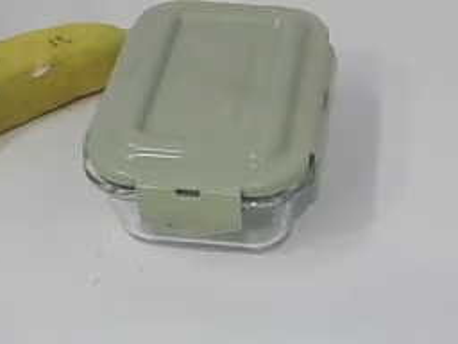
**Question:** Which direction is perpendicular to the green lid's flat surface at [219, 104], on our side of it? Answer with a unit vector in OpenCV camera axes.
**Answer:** (-0.03, -0.77, -0.64)

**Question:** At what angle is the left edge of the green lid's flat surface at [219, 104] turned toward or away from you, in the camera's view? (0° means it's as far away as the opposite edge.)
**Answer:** Away by 4°.

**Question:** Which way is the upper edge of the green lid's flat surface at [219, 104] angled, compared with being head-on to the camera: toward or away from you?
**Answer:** Away.

